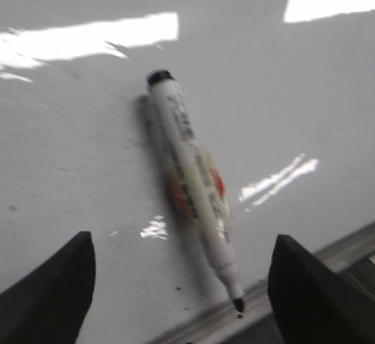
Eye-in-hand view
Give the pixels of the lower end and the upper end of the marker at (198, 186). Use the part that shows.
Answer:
(242, 311) and (157, 70)
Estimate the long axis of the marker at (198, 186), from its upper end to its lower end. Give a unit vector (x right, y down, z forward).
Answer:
(0.33, 0.94, -0.03)
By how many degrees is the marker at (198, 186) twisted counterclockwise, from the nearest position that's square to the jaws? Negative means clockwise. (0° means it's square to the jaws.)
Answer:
23
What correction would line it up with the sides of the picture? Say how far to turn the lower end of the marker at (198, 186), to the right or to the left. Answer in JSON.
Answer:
{"turn": "left", "degrees": 20}
